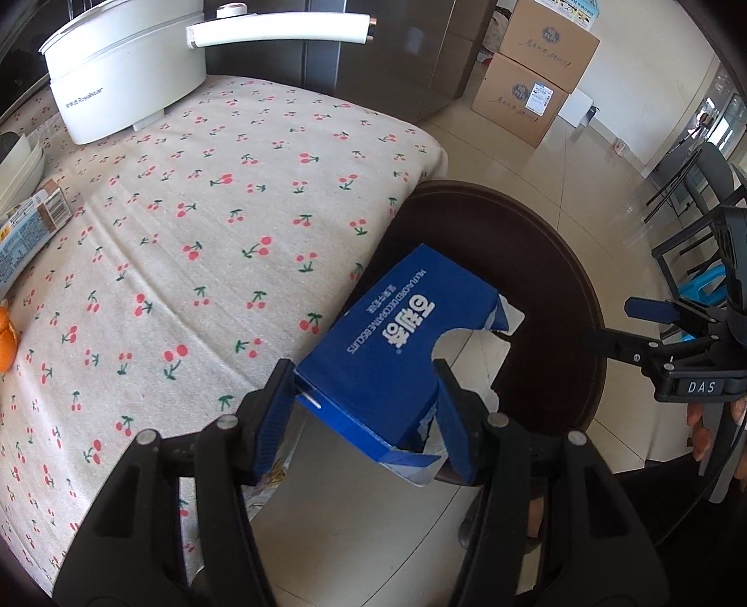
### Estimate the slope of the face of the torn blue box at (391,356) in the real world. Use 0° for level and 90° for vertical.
6°

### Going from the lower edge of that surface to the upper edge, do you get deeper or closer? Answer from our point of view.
Deeper

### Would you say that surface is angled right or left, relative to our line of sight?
Right

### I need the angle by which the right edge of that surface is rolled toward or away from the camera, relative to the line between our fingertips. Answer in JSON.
{"direction": "away", "degrees": 2}

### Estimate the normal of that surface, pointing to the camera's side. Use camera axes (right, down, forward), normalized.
(0.09, -0.52, -0.85)

